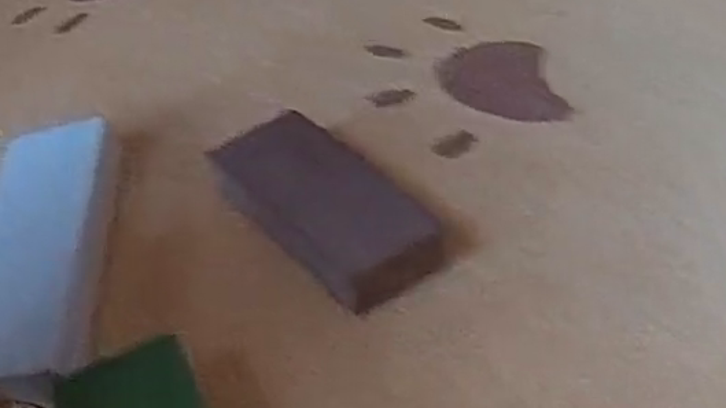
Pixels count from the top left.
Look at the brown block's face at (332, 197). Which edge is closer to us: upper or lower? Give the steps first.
Normal (right, down, forward): (-0.11, -0.71, -0.69)
Result: lower

